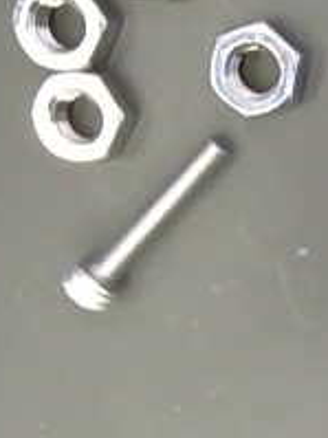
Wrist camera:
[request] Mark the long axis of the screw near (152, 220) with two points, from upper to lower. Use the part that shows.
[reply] (225, 141) and (76, 302)
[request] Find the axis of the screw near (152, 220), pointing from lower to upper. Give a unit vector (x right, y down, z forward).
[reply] [0.61, -0.69, -0.38]
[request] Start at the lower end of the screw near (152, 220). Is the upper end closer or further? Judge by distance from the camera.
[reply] Closer.
